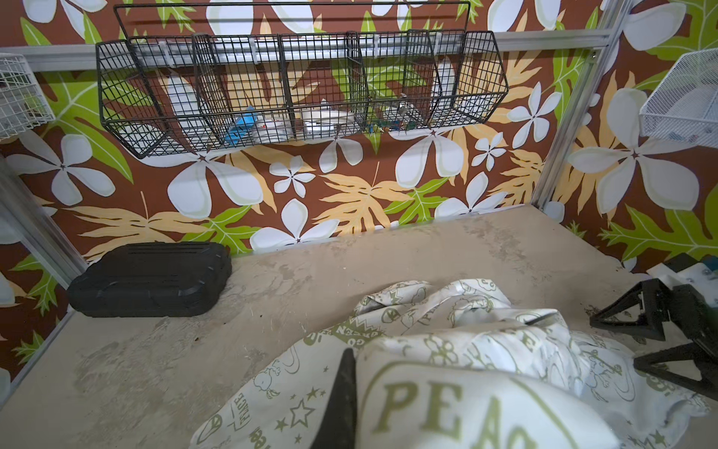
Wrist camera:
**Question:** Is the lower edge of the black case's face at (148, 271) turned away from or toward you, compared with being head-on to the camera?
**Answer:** toward

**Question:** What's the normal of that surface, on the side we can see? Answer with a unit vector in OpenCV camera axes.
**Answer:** [-0.01, -0.81, -0.58]

